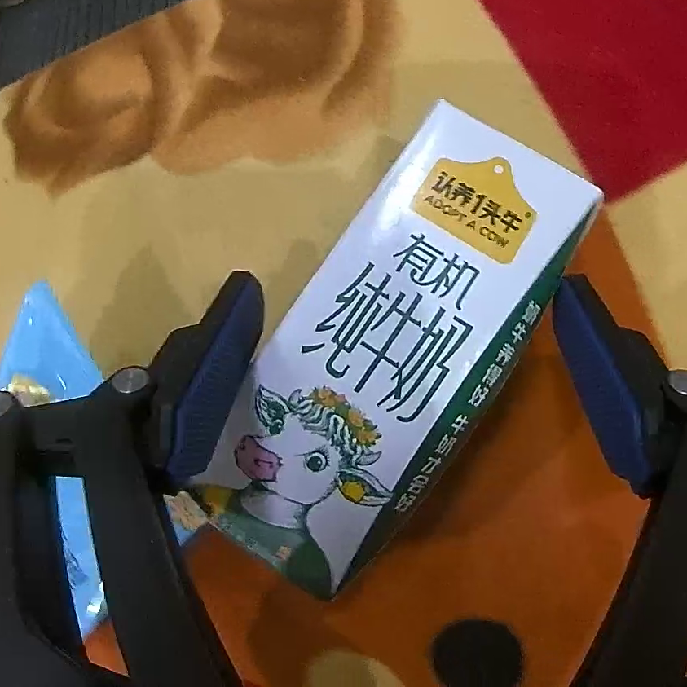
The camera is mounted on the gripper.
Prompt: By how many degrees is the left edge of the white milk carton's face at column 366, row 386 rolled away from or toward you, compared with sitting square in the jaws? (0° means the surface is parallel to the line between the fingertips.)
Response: 4 deg away from me.

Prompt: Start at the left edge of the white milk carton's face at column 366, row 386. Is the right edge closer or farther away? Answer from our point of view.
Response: Closer.

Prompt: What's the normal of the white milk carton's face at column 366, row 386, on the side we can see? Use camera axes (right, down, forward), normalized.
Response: (-0.19, -0.05, -0.98)

